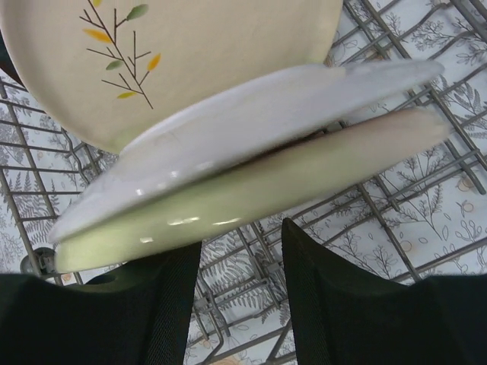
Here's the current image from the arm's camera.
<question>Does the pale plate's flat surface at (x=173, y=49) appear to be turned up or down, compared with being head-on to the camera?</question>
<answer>down</answer>
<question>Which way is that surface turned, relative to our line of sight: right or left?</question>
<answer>right</answer>
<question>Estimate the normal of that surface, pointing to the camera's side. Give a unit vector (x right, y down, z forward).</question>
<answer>x=0.32, y=0.80, z=-0.51</answer>
